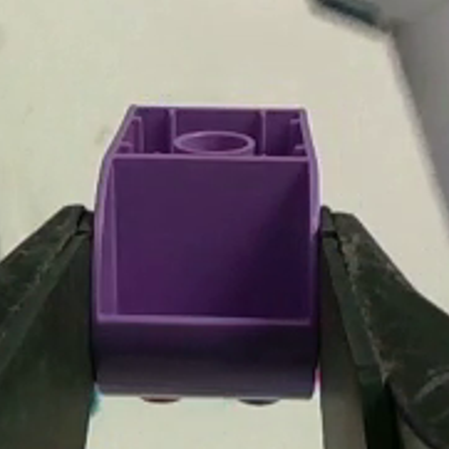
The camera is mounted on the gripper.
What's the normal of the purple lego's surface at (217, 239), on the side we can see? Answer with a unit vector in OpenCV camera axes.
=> x=0.00, y=-0.04, z=-1.00
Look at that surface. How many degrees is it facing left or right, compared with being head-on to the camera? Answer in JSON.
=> {"direction": "left", "degrees": 1}
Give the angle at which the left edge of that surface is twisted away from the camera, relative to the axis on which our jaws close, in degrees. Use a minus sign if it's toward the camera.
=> -2
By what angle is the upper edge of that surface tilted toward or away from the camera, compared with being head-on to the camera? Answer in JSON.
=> {"direction": "away", "degrees": 1}
